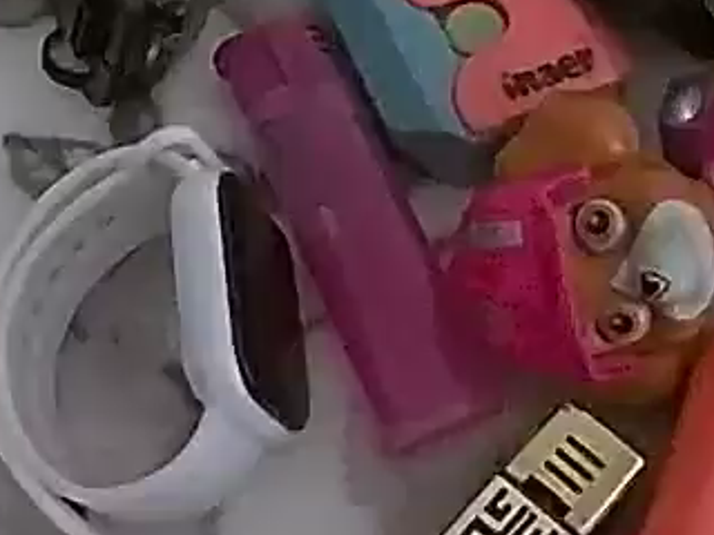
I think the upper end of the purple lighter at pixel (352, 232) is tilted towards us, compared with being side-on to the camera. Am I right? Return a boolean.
False
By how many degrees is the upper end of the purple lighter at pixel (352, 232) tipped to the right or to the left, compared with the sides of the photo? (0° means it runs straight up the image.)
22 degrees left.
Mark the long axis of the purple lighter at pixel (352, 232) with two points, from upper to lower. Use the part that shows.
(265, 21) and (436, 444)
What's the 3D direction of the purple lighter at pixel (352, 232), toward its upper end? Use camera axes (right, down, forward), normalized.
[-0.34, -0.85, 0.40]
